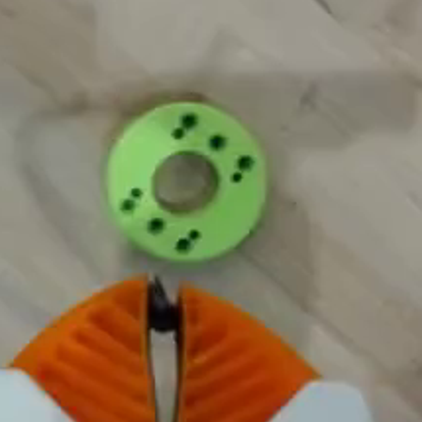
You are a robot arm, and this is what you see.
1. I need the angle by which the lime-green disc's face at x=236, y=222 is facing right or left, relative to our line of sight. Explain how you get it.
Normal (right, down, forward): (0.10, 0.17, -0.98)
Result: 8° right
